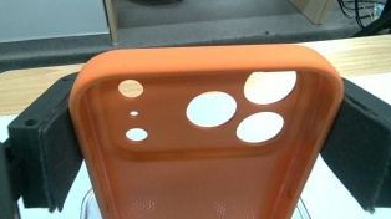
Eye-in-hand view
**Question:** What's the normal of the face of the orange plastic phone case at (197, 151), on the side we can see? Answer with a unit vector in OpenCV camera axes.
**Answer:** [0.11, 0.60, -0.79]

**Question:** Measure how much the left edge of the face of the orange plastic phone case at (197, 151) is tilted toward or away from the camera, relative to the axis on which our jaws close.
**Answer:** 2 deg toward the camera

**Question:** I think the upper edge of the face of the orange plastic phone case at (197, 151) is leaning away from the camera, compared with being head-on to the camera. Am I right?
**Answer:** No

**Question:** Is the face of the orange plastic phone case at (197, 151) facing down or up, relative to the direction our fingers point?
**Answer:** Down

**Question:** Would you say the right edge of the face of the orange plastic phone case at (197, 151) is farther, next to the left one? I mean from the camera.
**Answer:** Yes

